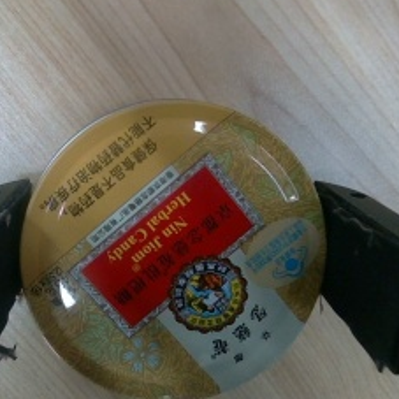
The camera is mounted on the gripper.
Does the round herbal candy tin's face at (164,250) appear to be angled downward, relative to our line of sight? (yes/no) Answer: Yes
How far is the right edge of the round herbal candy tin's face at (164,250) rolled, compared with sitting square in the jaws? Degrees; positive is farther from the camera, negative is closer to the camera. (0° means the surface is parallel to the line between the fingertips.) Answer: 2
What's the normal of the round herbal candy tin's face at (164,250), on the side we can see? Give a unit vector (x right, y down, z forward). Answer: (0.22, 0.14, -0.97)
